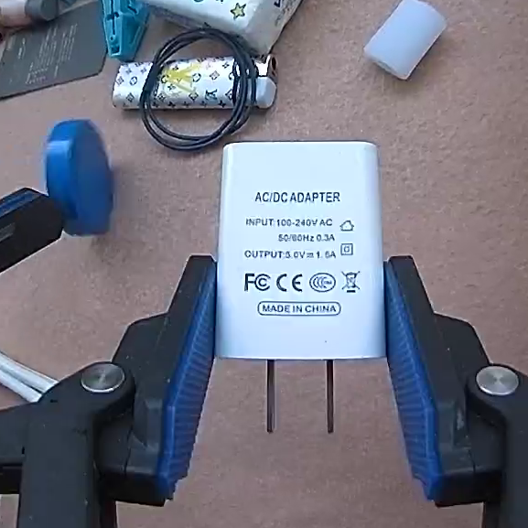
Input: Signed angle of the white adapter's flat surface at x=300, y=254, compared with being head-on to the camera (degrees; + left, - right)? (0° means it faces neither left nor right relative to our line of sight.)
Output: 2
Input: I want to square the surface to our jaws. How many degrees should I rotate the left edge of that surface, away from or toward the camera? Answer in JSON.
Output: {"turn": "toward", "degrees": 3}
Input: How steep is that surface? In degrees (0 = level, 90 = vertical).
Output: 19°
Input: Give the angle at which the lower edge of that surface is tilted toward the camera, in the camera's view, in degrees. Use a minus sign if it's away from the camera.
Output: 7
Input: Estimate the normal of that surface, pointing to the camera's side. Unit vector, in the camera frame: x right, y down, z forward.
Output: [-0.10, -0.11, -0.99]
